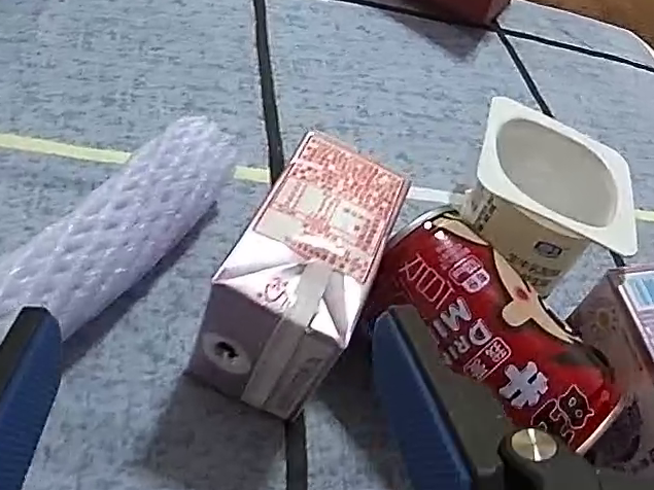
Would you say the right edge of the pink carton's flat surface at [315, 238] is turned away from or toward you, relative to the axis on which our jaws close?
Away.

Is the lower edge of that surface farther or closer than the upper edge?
Closer.

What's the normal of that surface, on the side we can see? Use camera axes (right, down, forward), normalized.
(0.30, -0.60, -0.75)

